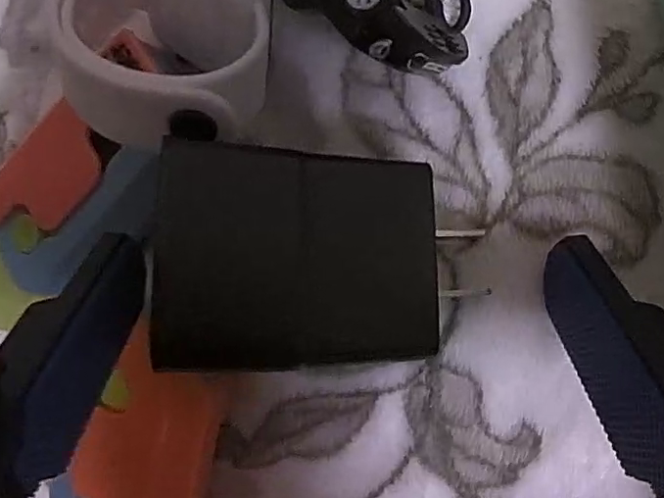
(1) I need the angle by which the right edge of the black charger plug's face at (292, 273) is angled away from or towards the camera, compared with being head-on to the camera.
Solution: 9° away from the camera
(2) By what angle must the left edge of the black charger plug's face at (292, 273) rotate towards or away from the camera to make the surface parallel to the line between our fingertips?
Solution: Turn it 13° away from the camera
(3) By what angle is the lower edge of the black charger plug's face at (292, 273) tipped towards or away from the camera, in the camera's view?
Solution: 4° towards the camera
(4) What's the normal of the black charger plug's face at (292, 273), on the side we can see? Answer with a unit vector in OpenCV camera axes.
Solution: x=0.22, y=-0.11, z=-0.97
